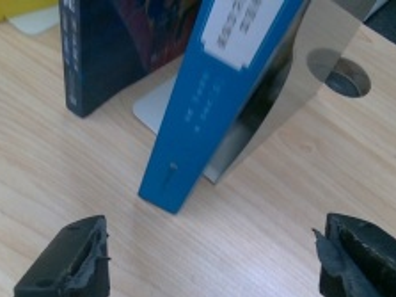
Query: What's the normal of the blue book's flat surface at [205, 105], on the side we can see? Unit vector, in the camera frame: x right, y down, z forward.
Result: (-0.40, 0.68, -0.61)
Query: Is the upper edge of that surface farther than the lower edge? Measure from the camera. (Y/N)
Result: N
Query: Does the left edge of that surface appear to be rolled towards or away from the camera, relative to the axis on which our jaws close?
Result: away
